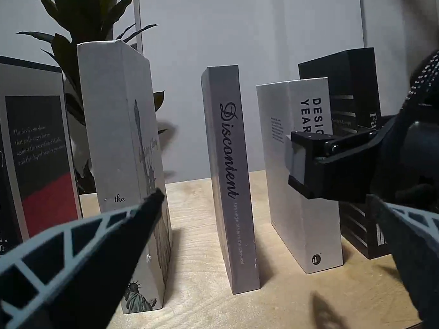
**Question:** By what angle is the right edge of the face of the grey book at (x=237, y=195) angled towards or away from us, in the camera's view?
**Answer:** away by 6°

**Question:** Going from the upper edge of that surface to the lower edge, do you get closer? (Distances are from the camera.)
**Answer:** no

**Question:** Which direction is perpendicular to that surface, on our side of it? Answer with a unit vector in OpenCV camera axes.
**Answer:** [0.05, 0.22, -0.97]

